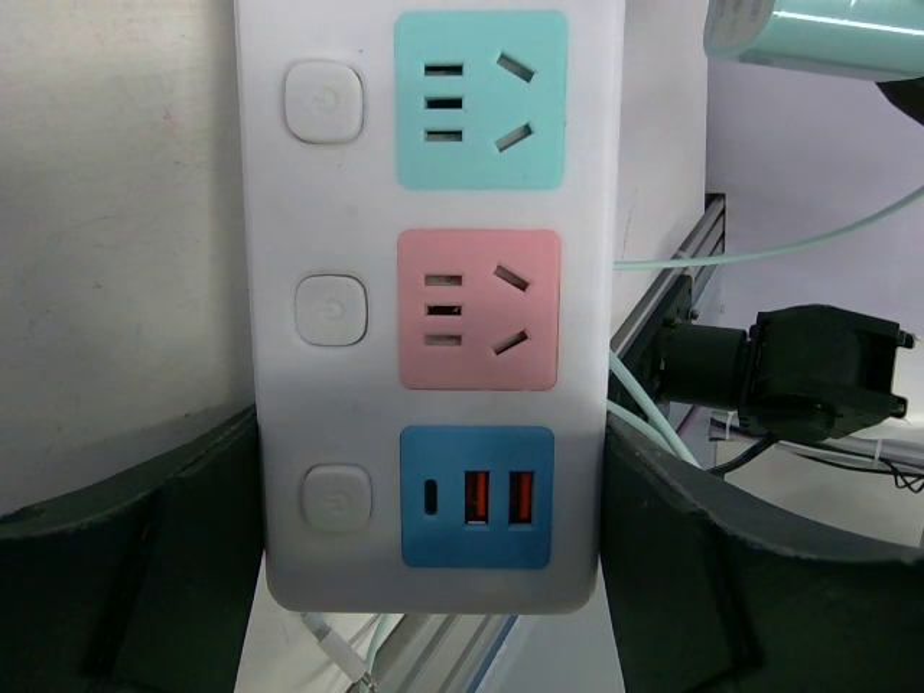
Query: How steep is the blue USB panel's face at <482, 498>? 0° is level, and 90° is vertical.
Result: 59 degrees
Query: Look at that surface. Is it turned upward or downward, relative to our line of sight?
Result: down
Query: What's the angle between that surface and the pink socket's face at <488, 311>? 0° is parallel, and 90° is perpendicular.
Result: 1 degree
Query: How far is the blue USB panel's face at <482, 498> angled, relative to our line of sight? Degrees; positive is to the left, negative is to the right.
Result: 1
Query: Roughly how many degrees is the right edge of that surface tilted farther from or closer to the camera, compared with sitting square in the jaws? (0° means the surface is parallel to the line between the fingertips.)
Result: closer by 3 degrees
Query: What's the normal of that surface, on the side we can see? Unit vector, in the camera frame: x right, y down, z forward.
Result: x=-0.05, y=0.15, z=-0.99
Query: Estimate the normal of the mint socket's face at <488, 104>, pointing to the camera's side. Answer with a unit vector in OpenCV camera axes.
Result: x=-0.03, y=0.15, z=-0.99
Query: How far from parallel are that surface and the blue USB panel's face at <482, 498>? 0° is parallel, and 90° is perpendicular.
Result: 1 degree
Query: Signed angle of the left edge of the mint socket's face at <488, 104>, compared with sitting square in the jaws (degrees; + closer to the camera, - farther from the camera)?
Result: -1
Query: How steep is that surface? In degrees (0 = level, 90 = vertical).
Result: 57 degrees
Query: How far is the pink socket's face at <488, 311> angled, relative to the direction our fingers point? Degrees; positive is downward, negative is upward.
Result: -41
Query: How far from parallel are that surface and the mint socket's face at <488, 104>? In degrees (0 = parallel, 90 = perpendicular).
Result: 0 degrees
